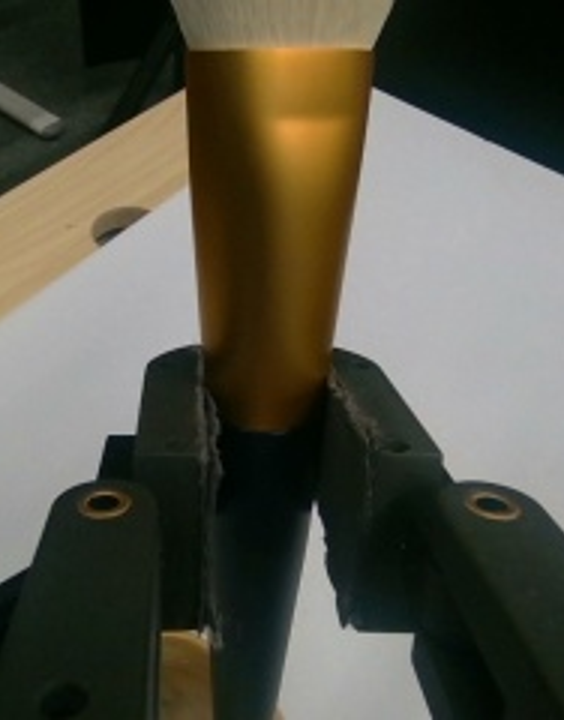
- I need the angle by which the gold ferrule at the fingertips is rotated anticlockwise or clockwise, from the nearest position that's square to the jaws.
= 0 degrees
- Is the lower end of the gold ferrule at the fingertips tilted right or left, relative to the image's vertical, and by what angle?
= 3 degrees left
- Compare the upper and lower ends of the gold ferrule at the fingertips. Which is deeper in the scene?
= the lower end
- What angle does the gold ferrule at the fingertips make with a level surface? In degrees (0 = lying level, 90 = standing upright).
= 63 degrees
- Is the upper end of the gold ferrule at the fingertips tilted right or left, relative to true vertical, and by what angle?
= 13 degrees left
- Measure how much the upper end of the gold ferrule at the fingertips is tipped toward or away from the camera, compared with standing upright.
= 24 degrees away from the camera
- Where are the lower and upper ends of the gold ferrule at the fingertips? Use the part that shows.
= x=262, y=429 and x=280, y=49
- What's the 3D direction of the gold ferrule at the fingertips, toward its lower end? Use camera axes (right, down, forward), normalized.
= x=-0.05, y=0.89, z=0.45
